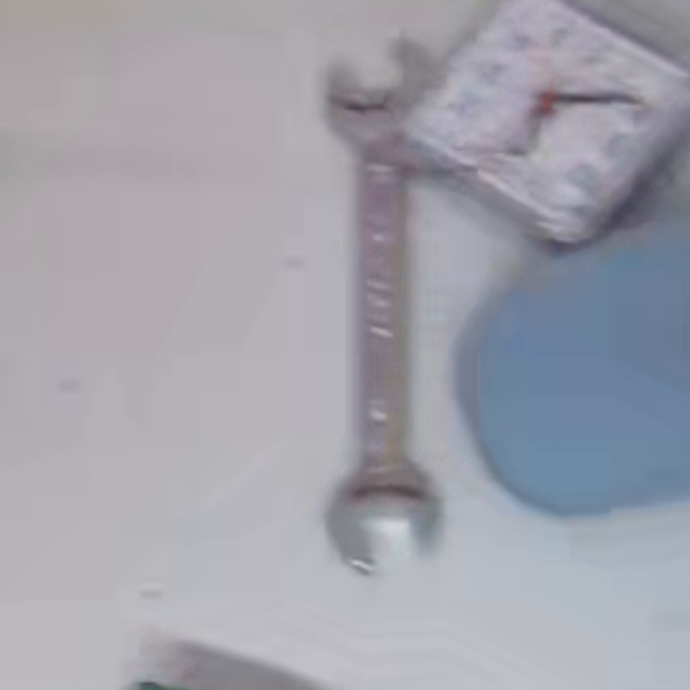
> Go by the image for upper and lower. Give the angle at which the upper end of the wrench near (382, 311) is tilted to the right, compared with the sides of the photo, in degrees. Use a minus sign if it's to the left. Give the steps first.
Ends: upper (377, 51); lower (388, 574)
Result: -1
